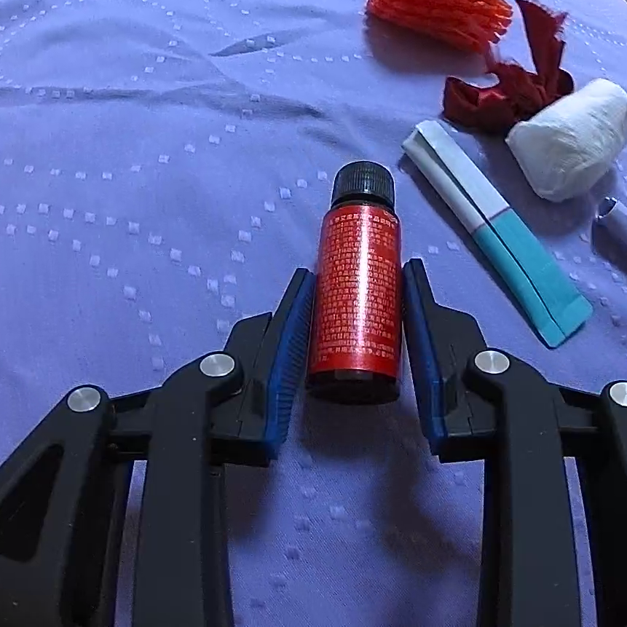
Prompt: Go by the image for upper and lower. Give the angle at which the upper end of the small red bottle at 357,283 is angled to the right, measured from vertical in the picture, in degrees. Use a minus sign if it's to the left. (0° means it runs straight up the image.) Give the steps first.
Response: Ends: upper 363,161; lower 350,403
Result: 3

